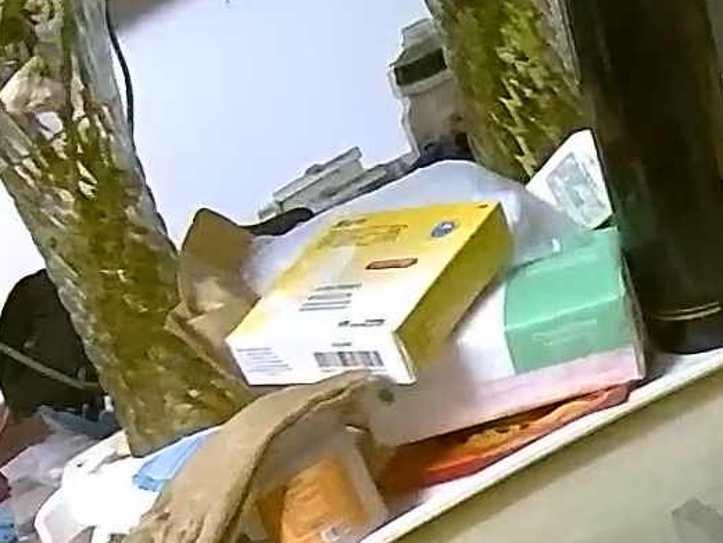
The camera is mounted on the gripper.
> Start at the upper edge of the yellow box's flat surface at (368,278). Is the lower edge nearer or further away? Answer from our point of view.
nearer
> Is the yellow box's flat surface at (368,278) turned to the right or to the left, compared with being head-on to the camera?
left
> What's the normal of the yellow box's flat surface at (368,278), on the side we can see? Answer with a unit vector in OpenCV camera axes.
(-0.40, -0.81, -0.43)
